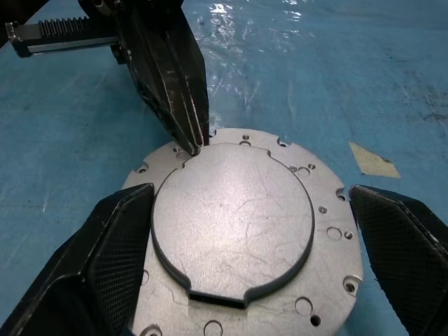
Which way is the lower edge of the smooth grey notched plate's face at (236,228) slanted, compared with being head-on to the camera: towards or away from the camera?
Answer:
Towards
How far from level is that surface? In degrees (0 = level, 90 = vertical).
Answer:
7°
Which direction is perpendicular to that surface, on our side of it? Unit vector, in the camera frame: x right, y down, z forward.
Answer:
(-0.01, -0.66, -0.75)
